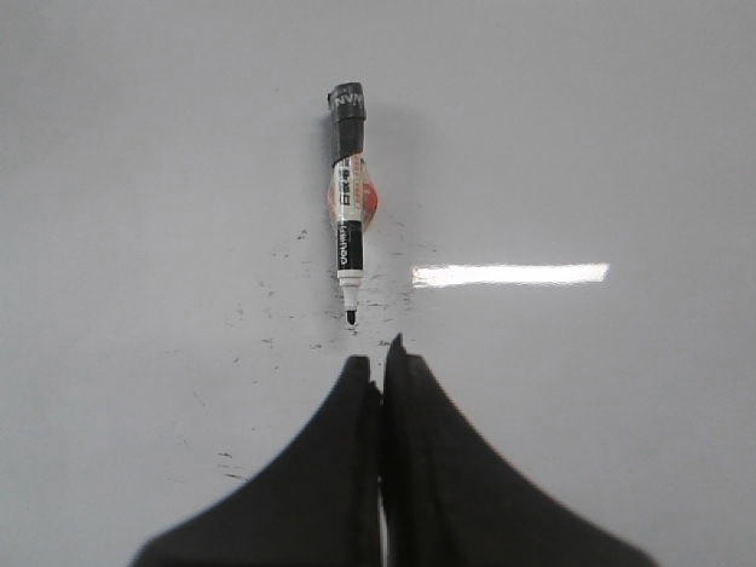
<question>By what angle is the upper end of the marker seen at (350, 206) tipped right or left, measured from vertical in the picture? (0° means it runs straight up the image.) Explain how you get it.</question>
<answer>Ends: upper (350, 82); lower (350, 324)
Result: 0 degrees.</answer>
